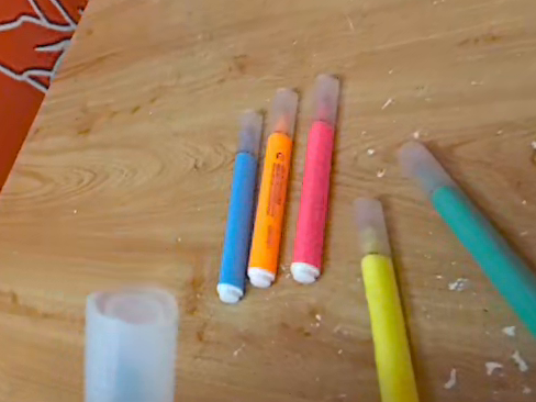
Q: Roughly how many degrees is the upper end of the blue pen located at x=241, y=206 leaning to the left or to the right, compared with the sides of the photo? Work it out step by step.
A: Ends: upper x=254, y=111; lower x=229, y=302
Result: 7 degrees right
